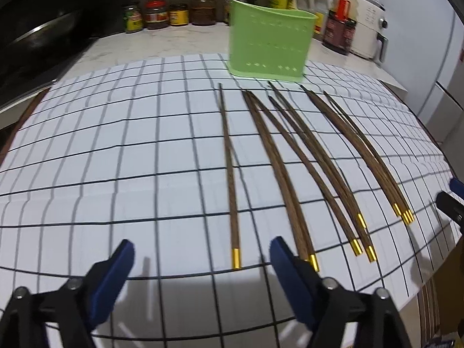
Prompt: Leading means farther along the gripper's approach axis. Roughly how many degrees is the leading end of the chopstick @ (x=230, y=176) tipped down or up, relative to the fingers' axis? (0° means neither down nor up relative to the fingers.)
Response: 41 degrees up

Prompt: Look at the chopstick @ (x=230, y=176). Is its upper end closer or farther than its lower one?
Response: Farther

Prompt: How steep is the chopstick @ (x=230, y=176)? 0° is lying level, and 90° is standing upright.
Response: 1 degree

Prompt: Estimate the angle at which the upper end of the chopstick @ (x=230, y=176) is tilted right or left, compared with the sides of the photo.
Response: 5 degrees left

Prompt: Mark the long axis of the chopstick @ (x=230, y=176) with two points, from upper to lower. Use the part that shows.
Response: (x=219, y=83) and (x=236, y=269)

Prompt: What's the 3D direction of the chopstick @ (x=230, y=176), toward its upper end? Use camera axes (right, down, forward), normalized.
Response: [-0.08, -0.79, 0.61]

